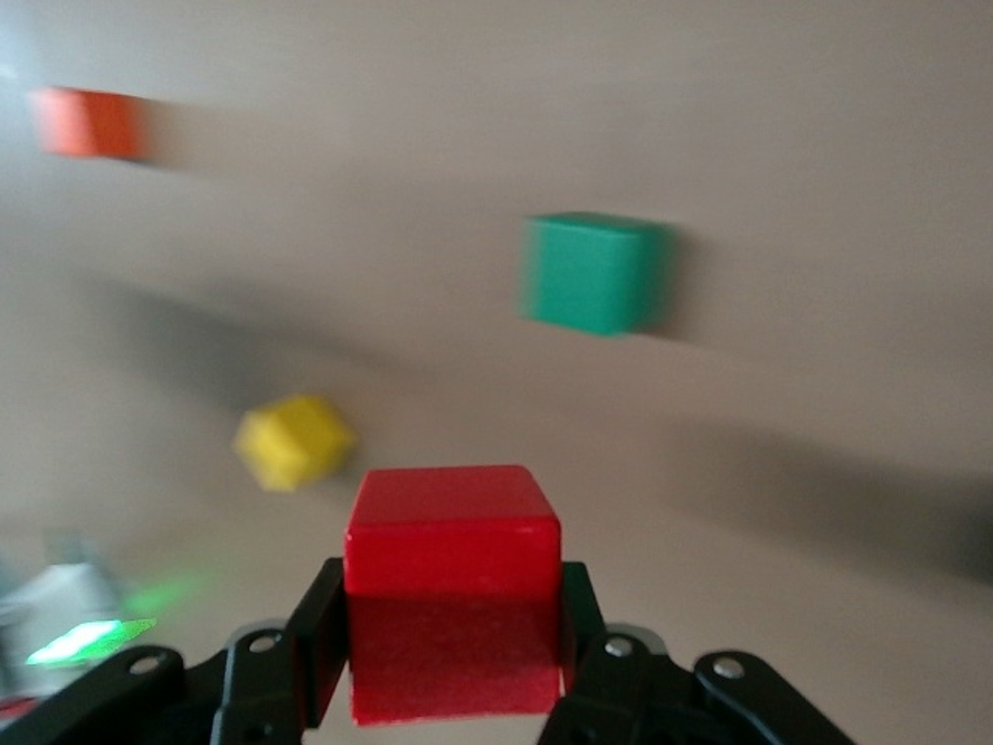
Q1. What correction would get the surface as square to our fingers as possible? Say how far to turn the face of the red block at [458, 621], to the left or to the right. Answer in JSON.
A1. {"turn": "left", "degrees": 2}

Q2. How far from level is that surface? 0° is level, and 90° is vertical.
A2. 37°

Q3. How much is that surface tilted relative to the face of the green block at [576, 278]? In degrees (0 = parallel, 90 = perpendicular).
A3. 35°

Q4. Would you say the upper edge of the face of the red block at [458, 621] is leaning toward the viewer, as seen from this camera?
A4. yes

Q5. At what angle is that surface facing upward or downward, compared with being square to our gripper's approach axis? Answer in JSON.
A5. {"direction": "none", "degrees": 0}

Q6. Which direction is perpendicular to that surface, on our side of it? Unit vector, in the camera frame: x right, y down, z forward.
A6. [0.04, 0.11, -0.99]

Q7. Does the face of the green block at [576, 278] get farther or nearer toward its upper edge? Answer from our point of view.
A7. nearer

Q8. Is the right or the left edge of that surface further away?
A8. the left edge

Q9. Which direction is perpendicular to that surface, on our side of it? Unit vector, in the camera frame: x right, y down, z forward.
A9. [-0.51, 0.28, -0.81]

